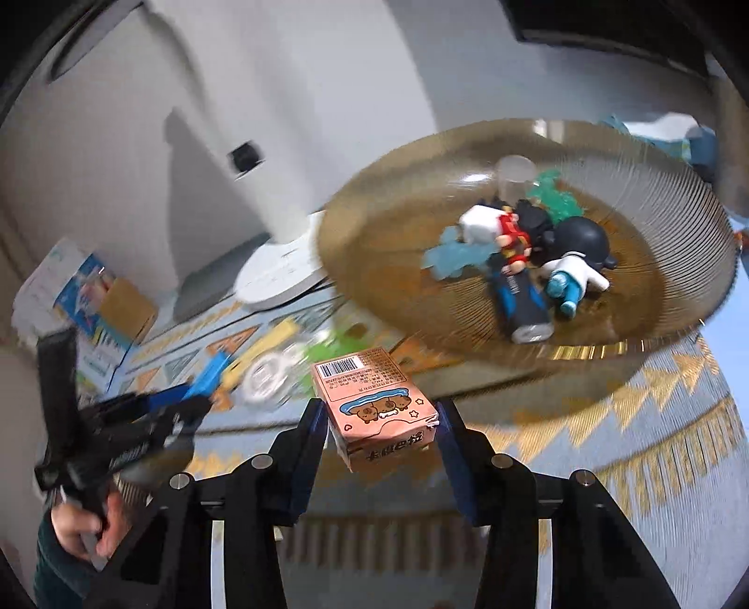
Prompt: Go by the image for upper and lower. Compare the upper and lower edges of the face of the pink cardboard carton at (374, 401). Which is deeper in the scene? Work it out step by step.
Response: Normal (right, down, forward): (-0.05, -0.91, -0.41)
Result: Upper.

